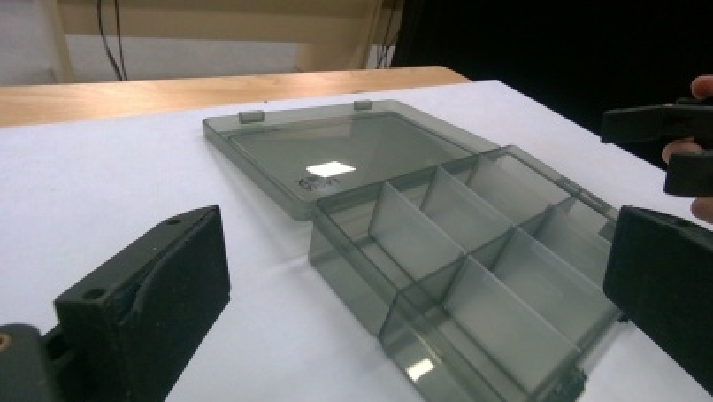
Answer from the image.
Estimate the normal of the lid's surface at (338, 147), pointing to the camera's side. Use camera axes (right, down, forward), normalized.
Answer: (0.20, -0.77, -0.60)
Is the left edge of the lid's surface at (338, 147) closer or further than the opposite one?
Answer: closer
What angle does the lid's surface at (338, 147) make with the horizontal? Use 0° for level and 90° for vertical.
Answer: 1°
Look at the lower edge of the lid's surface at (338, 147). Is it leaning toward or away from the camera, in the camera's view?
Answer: toward the camera
